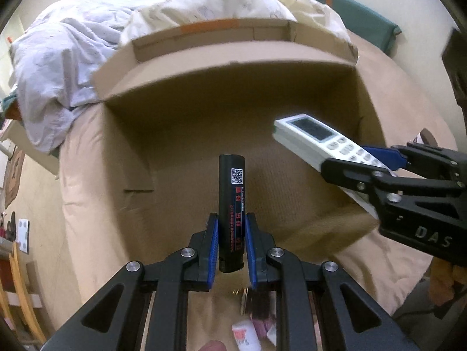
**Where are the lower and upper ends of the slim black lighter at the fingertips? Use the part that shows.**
(232, 273) and (230, 154)

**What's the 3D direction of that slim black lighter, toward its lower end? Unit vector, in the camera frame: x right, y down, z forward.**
(0.02, 1.00, -0.07)

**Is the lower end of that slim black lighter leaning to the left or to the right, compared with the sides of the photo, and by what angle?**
Right by 1 deg.

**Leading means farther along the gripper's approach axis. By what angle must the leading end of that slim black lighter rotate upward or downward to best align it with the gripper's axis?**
Turn it down by 69 deg.

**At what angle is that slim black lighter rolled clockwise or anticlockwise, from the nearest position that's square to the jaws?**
Anticlockwise by 1 deg.

